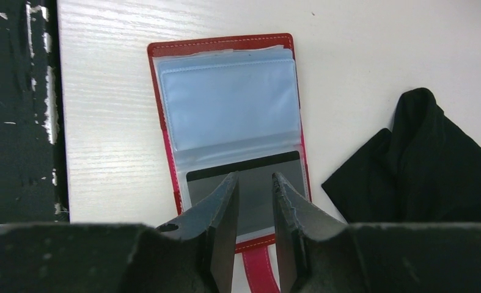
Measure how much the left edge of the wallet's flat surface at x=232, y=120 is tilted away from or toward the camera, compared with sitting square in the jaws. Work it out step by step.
Normal (right, down, forward): [0.20, 0.08, -0.98]
Line between the fingertips: [1.00, 0.00, -0.07]
Result: 15 degrees toward

